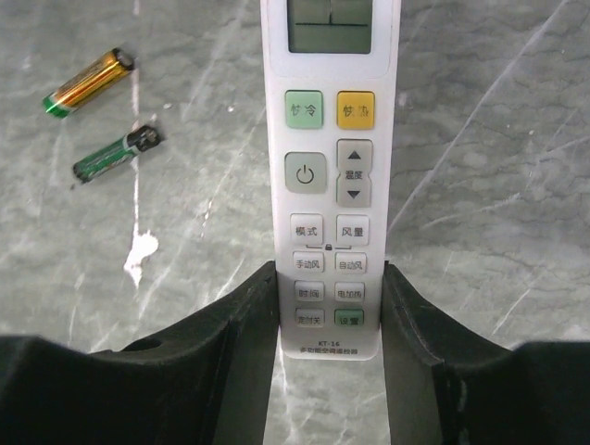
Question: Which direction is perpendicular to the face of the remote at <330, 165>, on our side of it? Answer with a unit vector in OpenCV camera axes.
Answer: x=-0.13, y=0.40, z=-0.91

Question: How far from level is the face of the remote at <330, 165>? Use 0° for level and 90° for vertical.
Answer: 4°.

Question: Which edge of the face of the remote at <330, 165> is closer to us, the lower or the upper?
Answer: Upper.

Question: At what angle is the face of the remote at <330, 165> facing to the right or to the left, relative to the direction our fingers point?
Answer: 0°.

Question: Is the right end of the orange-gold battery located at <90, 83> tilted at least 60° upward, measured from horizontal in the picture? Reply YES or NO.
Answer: NO

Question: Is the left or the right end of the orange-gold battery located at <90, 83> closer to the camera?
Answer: Right.

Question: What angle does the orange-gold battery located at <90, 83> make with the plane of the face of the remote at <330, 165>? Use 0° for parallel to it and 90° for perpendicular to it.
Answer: 2°.

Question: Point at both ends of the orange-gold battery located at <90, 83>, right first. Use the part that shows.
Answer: <130, 54> and <48, 113>

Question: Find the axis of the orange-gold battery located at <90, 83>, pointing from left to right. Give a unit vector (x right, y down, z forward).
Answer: x=0.84, y=-0.43, z=-0.34

